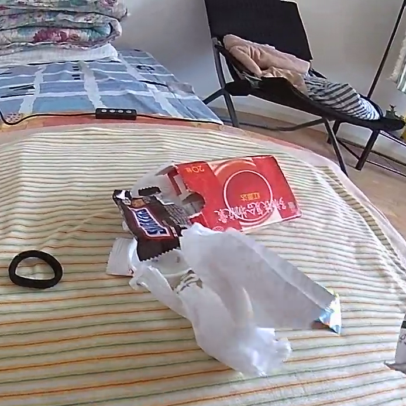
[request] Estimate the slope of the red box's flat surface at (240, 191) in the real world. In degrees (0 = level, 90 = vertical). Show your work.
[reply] Normal (right, down, forward): [0.51, -0.45, -0.73]
Up: [0.26, -0.82, -0.51]
Result: 29 deg
